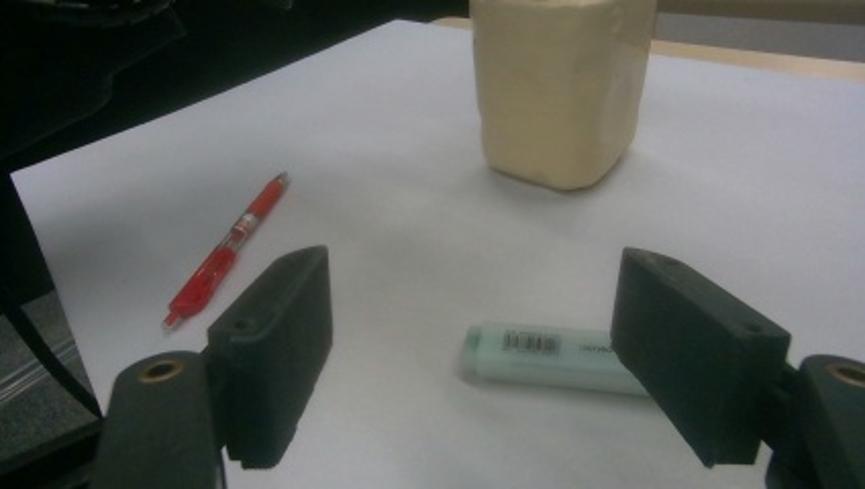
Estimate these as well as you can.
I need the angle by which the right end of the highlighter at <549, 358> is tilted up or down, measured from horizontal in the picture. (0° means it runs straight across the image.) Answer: 7° down
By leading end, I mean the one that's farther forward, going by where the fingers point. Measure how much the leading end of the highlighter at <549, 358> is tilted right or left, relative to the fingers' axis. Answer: 73° left
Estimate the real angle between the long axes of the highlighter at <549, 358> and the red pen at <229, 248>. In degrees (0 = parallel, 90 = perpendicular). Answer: 85°
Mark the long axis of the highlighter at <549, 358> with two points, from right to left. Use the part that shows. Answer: <646, 370> and <462, 347>
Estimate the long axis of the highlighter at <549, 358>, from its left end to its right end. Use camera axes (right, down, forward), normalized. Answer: [0.96, 0.06, -0.29]
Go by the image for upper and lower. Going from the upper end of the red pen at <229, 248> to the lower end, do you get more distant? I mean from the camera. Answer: no
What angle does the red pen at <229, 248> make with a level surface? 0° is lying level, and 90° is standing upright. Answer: 1°
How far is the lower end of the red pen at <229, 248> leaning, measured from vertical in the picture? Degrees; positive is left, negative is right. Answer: 37
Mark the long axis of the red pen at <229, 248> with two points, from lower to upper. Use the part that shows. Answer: <168, 330> and <285, 173>
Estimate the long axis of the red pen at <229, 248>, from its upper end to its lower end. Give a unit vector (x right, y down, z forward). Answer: [-0.17, 0.67, -0.73]
